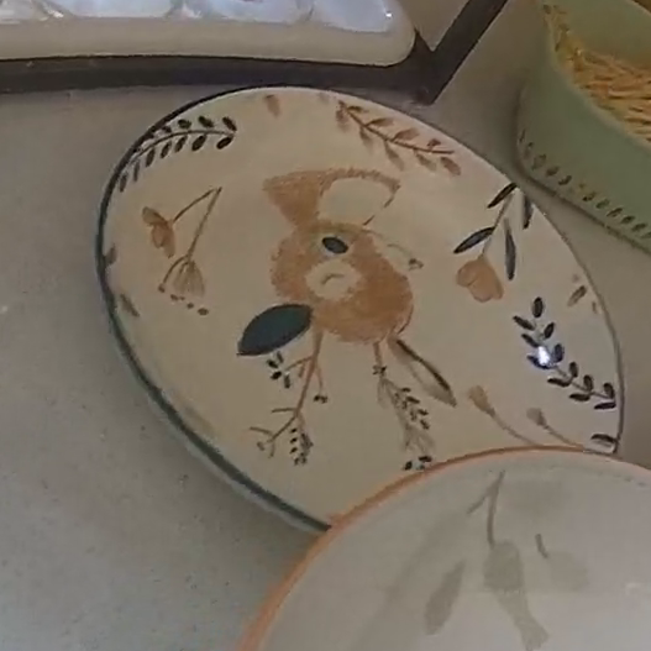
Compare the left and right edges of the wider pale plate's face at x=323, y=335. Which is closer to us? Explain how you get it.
Normal (right, down, forward): [0.39, -0.55, -0.74]
Result: left

